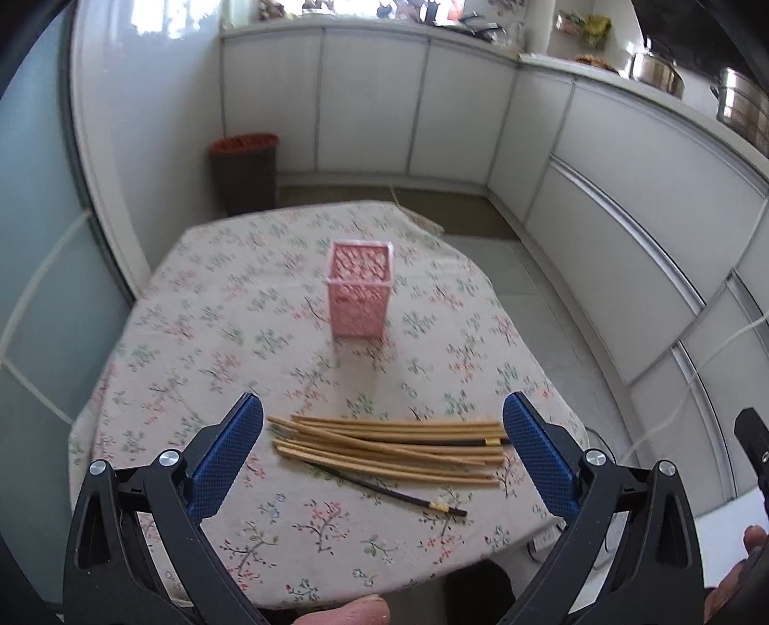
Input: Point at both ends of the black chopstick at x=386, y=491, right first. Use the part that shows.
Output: x=467, y=514 and x=307, y=461
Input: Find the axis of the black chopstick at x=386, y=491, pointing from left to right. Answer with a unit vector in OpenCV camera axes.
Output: x=0.94, y=0.29, z=-0.18
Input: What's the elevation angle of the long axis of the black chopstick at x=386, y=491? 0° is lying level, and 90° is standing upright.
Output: 3°
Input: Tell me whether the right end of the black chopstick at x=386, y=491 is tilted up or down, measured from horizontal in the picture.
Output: down
